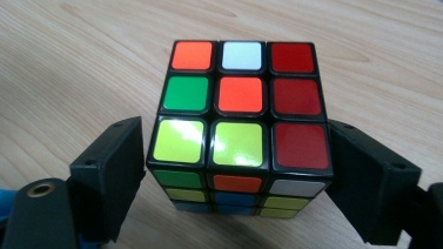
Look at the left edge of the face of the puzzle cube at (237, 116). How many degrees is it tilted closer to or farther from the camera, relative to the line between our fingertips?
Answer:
4 deg farther from the camera
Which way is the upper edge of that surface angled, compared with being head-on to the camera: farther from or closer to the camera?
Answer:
farther from the camera
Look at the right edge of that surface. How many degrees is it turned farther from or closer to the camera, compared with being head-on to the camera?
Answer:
4 deg farther from the camera
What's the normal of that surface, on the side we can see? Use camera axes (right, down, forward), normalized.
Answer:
[0.00, -0.48, -0.88]
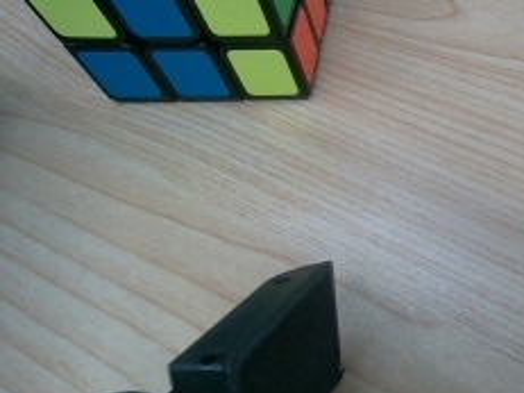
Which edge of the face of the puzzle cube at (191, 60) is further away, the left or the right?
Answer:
the left edge
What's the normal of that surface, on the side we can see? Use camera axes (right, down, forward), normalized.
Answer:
[-0.20, 0.81, -0.55]
